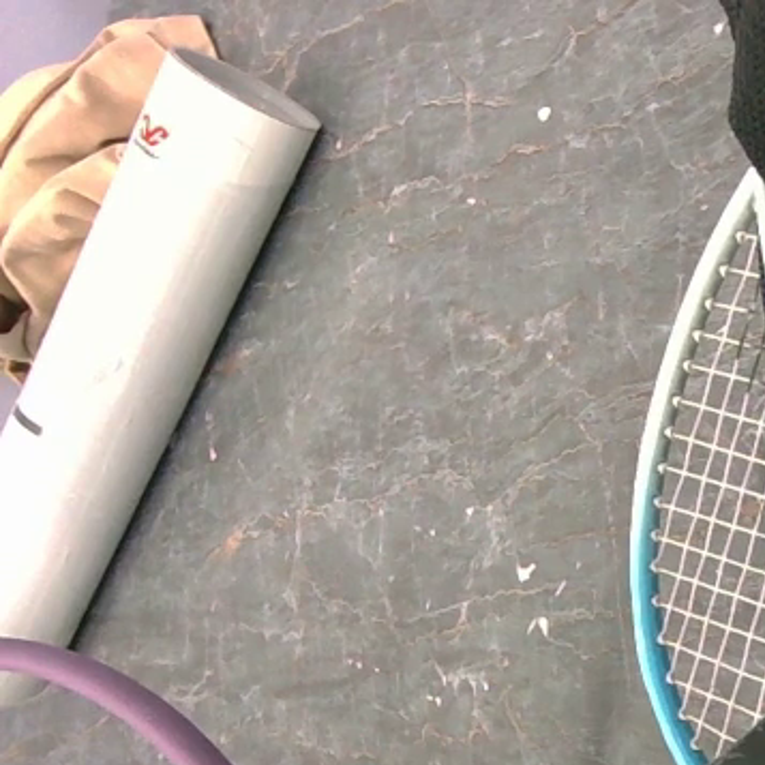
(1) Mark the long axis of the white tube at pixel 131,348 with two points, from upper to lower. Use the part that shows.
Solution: 231,68 and 25,640
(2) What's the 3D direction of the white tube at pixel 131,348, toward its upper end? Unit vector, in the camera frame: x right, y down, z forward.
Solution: x=0.36, y=-0.86, z=-0.36
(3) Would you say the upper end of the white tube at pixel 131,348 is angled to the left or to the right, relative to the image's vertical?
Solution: right
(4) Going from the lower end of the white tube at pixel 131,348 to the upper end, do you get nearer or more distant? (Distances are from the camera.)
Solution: nearer
